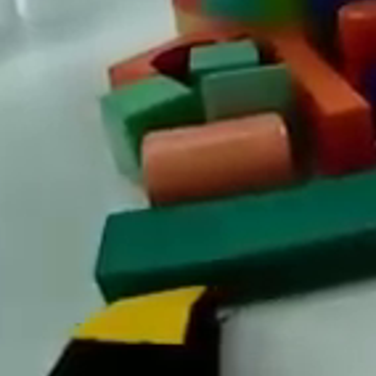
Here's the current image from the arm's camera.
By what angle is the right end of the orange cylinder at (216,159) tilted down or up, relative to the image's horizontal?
up by 10°
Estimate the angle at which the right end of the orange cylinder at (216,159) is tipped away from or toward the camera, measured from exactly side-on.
toward by 2°
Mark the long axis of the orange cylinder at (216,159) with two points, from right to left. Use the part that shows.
(289,146) and (142,171)
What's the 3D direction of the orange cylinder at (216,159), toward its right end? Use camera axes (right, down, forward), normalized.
[0.98, -0.18, -0.09]
